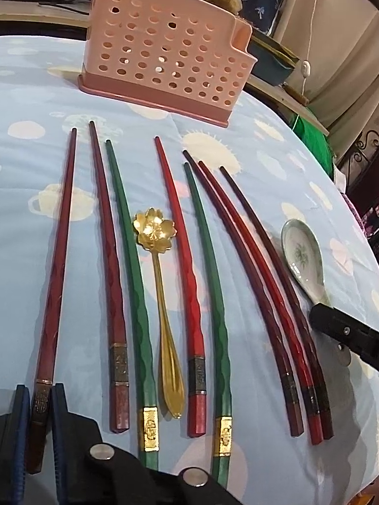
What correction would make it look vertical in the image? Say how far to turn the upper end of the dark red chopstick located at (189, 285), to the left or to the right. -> turn it 7° right
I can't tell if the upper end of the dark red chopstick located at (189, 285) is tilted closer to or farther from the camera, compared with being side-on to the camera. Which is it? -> farther
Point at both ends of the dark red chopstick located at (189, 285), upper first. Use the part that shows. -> (156, 136) and (196, 437)
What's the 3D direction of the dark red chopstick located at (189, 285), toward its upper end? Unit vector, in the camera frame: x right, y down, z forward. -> x=-0.13, y=-0.79, z=0.60
